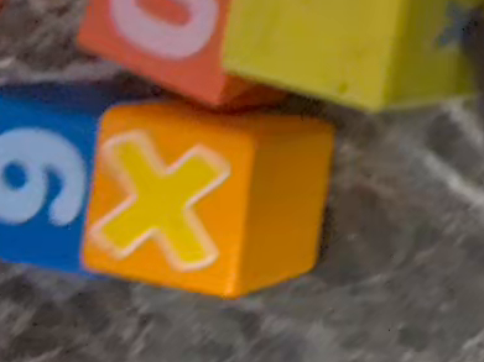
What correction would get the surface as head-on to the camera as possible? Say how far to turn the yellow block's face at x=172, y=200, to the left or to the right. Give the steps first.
Normal (right, down, forward): (-0.69, 0.13, -0.72)
Result: Turn it right by 46 deg

